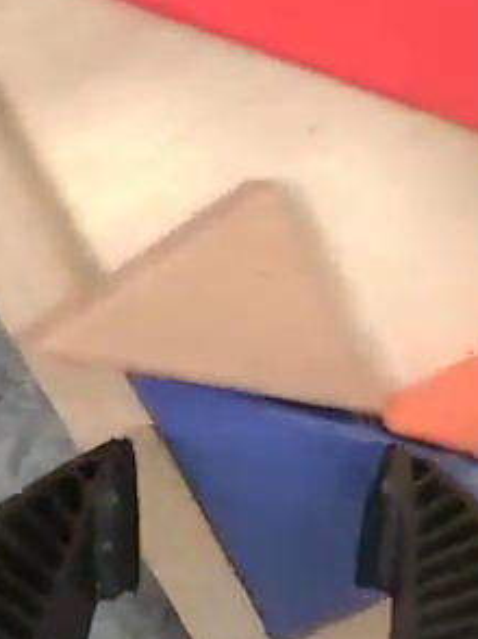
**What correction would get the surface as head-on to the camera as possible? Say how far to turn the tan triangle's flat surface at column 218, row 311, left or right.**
turn it 8° left

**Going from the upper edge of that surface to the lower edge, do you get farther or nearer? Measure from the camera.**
farther

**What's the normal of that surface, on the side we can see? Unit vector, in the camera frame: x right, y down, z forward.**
[0.14, 0.38, -0.92]

